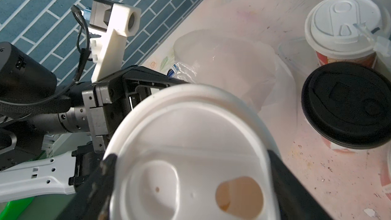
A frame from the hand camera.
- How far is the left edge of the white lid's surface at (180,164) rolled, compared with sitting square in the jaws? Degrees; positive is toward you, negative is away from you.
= -2
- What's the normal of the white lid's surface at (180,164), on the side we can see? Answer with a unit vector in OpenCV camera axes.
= x=0.01, y=-0.13, z=-0.99
